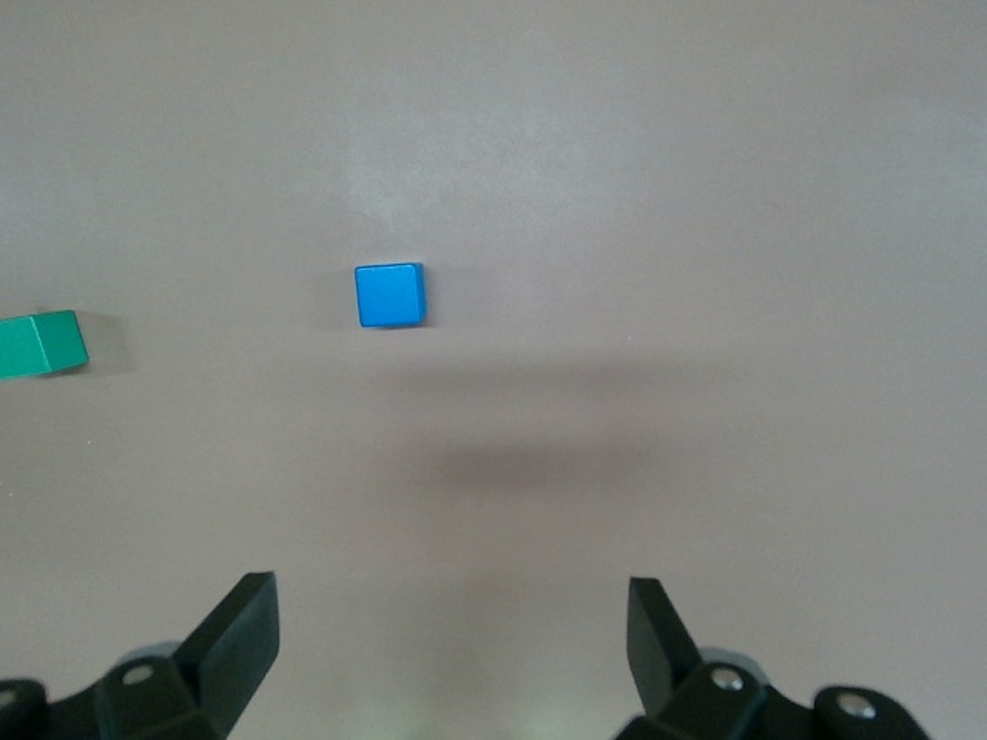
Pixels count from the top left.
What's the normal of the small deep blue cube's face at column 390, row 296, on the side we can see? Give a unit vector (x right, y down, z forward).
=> (-0.01, 0.20, -0.98)
